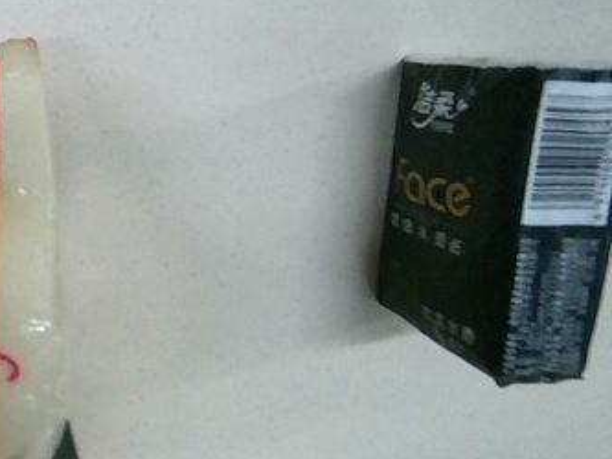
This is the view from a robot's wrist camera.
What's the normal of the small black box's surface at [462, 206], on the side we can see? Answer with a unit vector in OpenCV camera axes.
(-0.89, 0.02, -0.45)
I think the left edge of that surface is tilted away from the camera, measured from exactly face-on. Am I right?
yes
